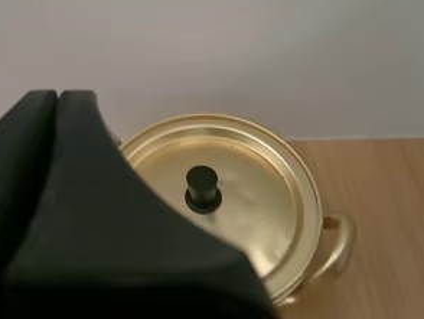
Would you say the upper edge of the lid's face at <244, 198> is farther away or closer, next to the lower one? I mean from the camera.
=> Farther away.
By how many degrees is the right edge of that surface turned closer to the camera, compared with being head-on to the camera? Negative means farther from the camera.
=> 0
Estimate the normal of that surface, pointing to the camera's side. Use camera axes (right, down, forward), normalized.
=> x=-0.03, y=-0.64, z=-0.77
